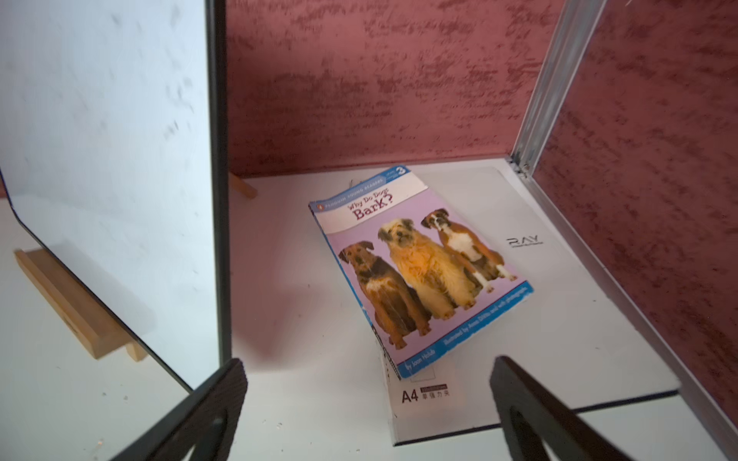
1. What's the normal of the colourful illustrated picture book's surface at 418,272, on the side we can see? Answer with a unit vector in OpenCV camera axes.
(-0.10, -0.67, -0.74)
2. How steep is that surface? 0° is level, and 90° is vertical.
3°
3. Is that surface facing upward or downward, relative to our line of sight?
up
